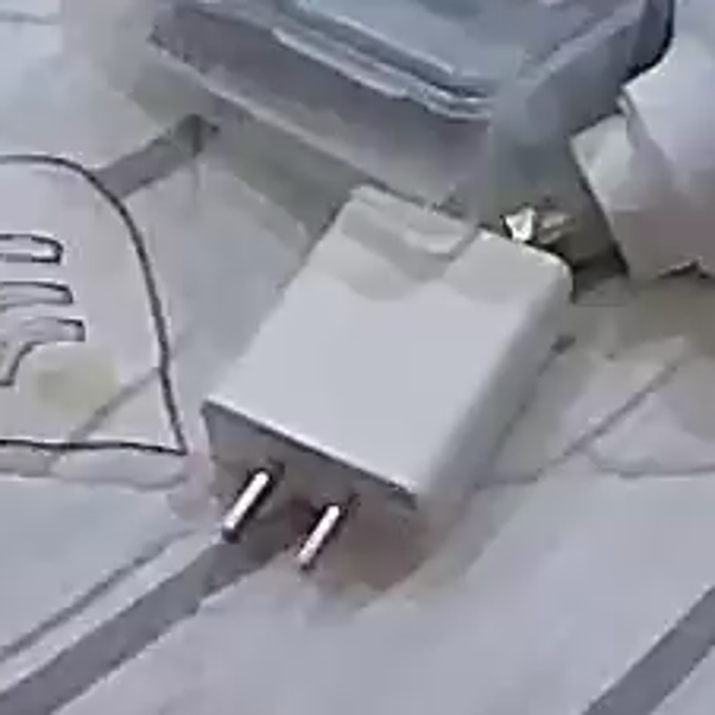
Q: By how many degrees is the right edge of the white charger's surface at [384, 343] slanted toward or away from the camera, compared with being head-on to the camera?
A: 1° away
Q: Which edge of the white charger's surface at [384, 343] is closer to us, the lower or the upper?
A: Lower
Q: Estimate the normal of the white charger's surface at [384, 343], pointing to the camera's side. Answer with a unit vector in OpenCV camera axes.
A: [0.00, -0.50, -0.87]
